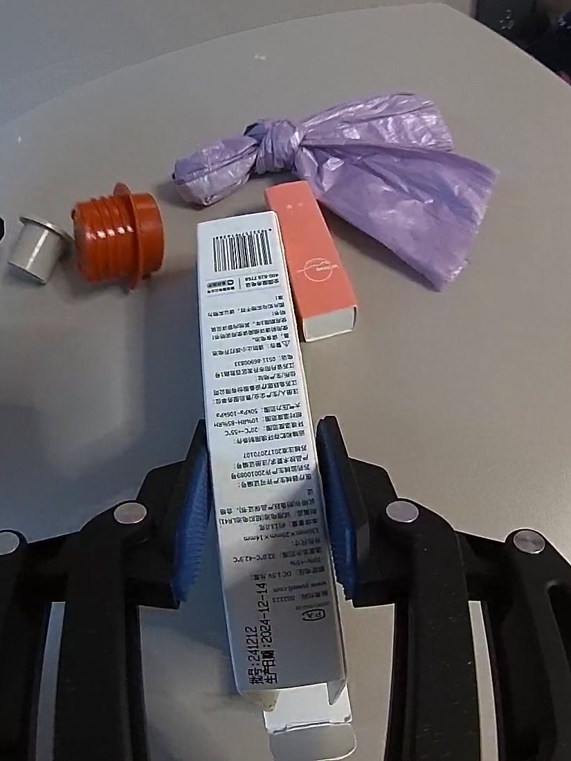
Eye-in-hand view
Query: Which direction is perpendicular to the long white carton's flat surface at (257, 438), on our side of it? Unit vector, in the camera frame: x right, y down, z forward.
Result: x=-0.05, y=-0.35, z=-0.94
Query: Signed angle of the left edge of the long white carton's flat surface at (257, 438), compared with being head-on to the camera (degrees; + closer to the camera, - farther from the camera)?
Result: -6
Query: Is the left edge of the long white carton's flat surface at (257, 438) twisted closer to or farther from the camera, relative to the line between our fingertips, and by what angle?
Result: 5° farther.
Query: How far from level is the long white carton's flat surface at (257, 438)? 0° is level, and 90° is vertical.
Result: 3°.
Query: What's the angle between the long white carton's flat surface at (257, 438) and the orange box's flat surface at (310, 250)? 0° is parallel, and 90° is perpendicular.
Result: 3°.
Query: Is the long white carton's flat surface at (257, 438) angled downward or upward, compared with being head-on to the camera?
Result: Up.
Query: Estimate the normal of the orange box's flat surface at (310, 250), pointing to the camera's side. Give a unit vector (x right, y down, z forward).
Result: x=-0.09, y=-0.34, z=-0.94
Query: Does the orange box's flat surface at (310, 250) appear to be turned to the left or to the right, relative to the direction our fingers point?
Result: Left.
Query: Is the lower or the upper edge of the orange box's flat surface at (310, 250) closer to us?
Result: Lower.
